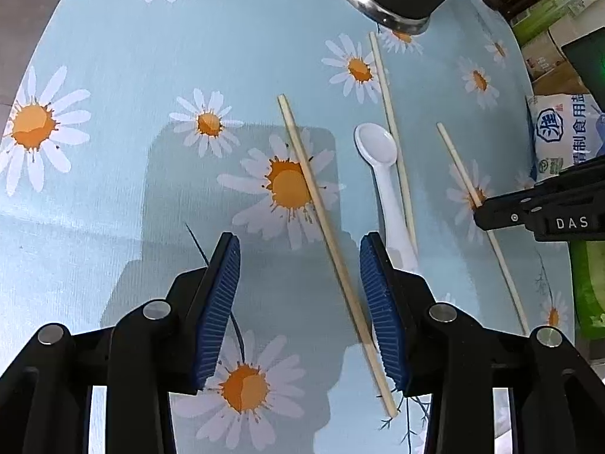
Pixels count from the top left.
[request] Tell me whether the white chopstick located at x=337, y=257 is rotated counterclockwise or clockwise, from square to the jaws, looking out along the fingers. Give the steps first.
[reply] Ends: upper x=280, y=94; lower x=393, y=417
Axis, lower to upper (right, down, forward): (-0.32, -0.95, 0.05)
Fingers: (-0.01, -0.45, 0.89)
Result: Counterclockwise.
